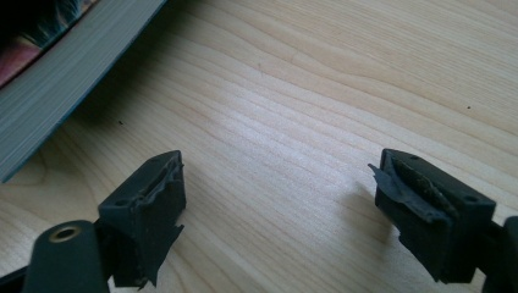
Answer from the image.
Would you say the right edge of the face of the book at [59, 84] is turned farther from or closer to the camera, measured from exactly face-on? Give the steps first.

Normal (right, down, forward): x=0.94, y=0.28, z=-0.20
Result: Farther from the camera.

